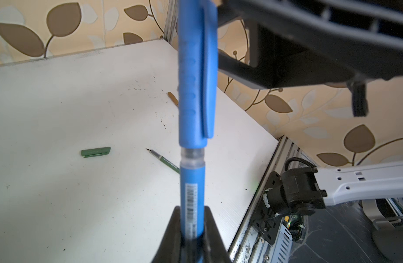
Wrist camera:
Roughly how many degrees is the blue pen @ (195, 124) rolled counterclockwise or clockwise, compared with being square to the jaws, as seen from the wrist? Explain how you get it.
Ends: upper (200, 0); lower (190, 240)
Axis, lower to upper (right, down, forward): (0.05, -0.98, -0.18)
Fingers: (-0.07, -0.45, 0.89)
Result: 3° CW
